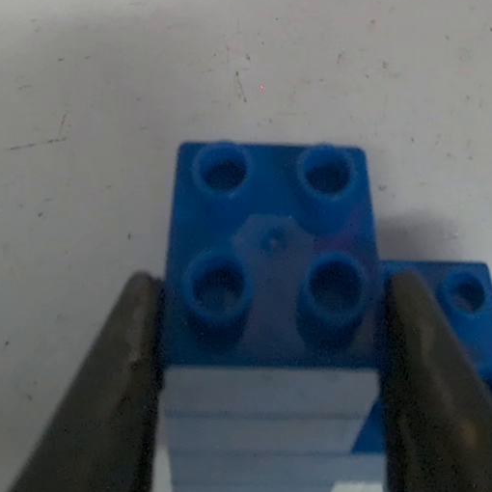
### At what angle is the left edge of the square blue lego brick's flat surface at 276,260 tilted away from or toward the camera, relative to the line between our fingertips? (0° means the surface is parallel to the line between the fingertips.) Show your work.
Normal (right, down, forward): [-0.03, -0.43, -0.90]
Line between the fingertips: [1.00, 0.00, -0.03]
Result: 0 degrees

